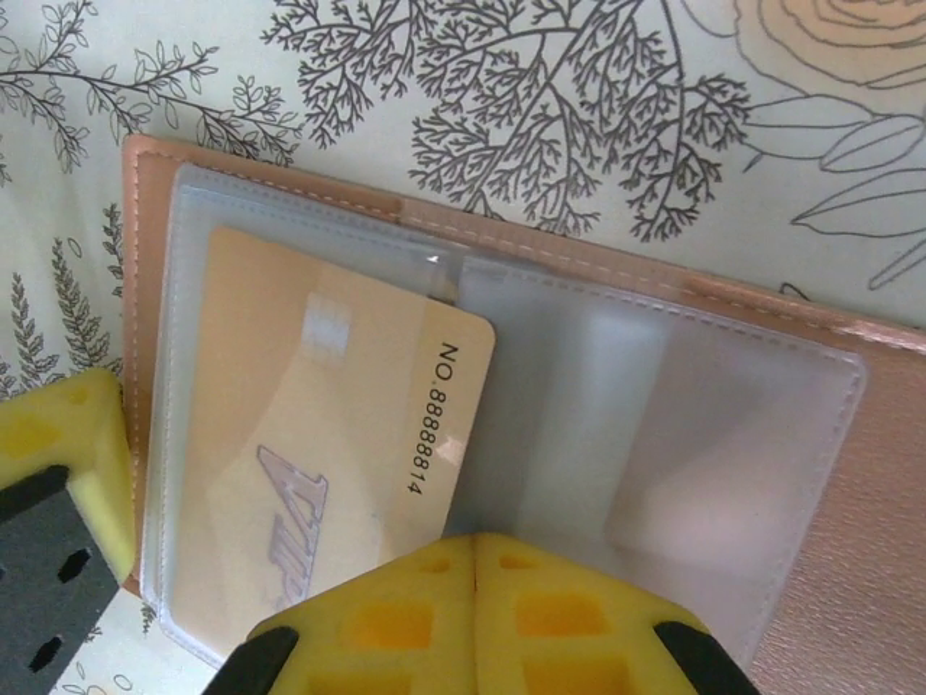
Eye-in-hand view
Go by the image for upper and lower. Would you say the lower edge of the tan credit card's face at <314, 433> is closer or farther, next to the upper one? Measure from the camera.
Farther.
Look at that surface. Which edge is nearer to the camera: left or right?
The right edge.
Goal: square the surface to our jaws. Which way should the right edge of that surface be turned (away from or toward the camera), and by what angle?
Turn it away from the camera by 22 deg.
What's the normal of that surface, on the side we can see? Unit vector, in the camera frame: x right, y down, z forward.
(-0.37, 0.17, -0.91)
